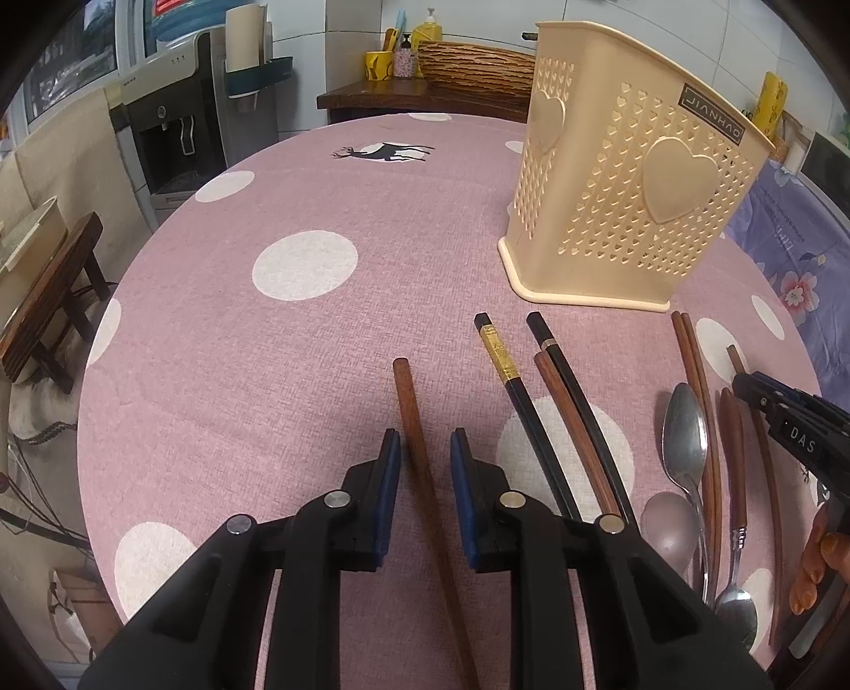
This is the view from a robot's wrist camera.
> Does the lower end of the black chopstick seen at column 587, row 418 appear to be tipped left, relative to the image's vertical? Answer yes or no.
no
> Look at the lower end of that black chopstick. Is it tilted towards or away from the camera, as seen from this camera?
towards
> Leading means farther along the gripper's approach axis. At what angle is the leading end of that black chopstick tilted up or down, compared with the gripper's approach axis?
up by 42°
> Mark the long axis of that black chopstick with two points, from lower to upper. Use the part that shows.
column 633, row 527 and column 531, row 312
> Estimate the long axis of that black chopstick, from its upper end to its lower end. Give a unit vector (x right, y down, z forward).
x=0.28, y=0.80, z=-0.54
